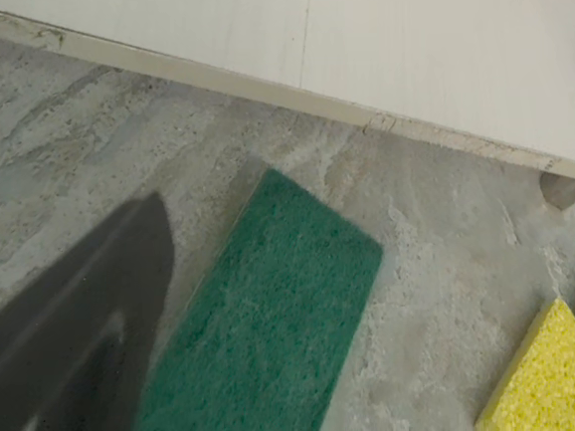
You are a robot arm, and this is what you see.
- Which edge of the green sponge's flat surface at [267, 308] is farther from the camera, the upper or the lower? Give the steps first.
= Normal (right, down, forward): [0.39, -0.34, -0.86]
Result: Upper.
